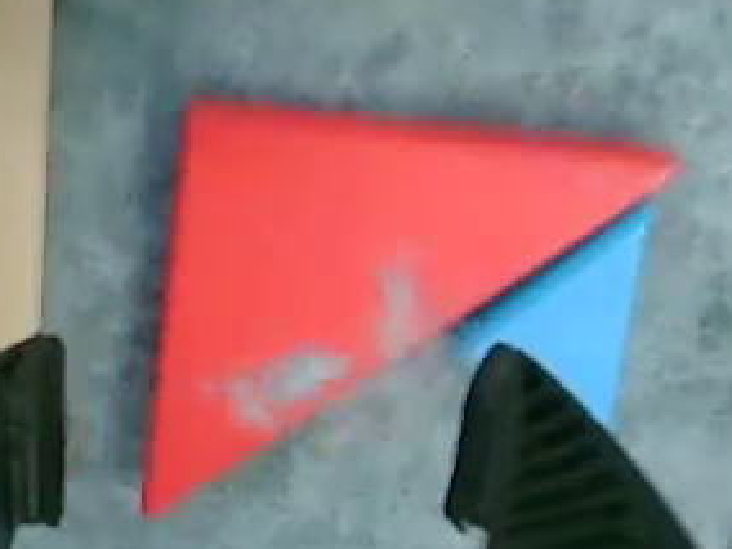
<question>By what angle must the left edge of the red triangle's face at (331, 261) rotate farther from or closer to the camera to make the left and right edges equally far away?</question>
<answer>turn it farther from the camera by 4 deg</answer>
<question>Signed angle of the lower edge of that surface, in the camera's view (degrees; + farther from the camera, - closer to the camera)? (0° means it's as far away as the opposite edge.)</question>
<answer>27</answer>
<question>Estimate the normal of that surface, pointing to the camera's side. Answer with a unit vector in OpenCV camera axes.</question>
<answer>x=0.09, y=0.46, z=-0.88</answer>
